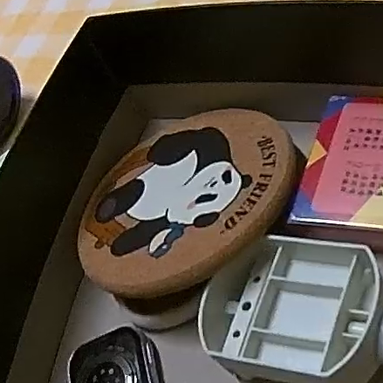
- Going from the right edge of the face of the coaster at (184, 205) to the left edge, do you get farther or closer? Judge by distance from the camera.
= farther
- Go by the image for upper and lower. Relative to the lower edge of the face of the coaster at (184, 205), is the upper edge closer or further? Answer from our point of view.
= further
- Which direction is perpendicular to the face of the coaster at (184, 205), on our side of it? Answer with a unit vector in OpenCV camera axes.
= [-0.44, -0.69, -0.57]
